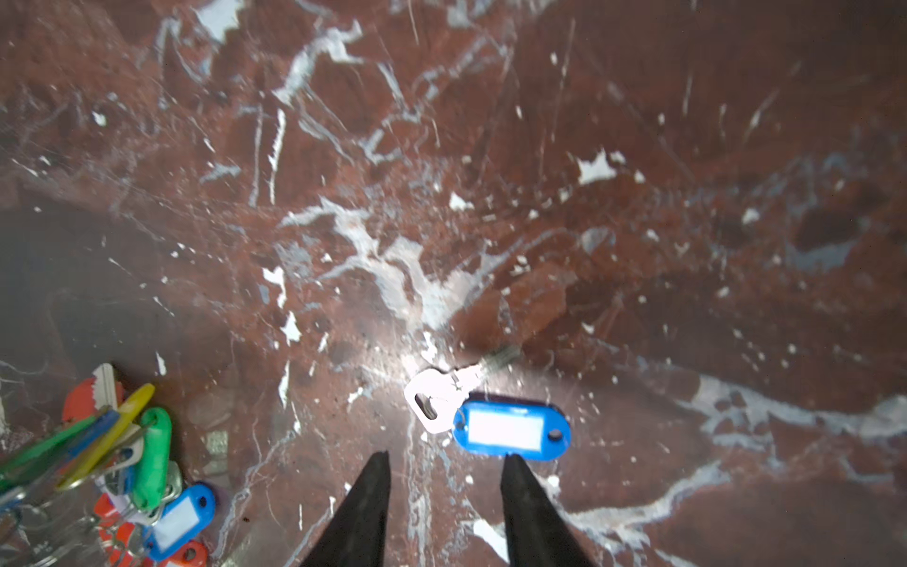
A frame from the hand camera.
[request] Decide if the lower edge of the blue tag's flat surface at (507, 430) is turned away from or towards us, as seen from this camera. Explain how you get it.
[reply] Normal (right, down, forward): x=-0.13, y=0.14, z=-0.98
Result: away from us
